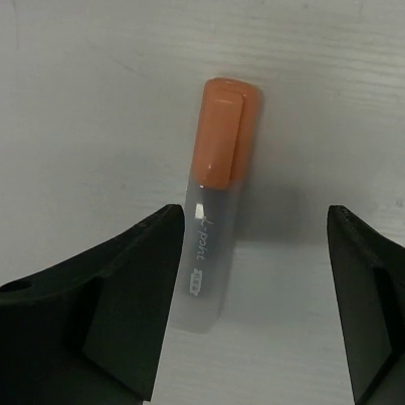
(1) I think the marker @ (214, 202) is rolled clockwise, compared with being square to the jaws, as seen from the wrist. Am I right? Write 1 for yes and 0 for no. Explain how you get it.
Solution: Ends: upper (235, 80); lower (192, 331)
Axis, lower to upper (right, down, forward): x=0.13, y=-0.88, z=-0.46
Fingers: x=0.10, y=-0.82, z=0.56
Result: 1
